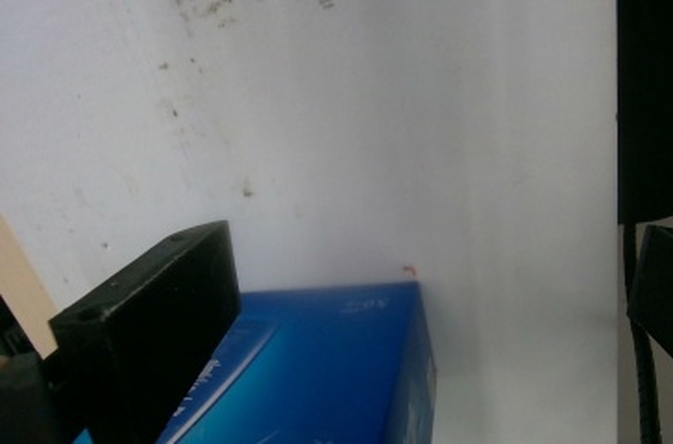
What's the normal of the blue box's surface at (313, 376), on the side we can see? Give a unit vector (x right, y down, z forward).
(-0.20, -0.93, -0.32)
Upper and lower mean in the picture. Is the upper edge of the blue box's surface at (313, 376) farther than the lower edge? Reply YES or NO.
YES
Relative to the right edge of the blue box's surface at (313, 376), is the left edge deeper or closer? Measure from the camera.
Deeper.
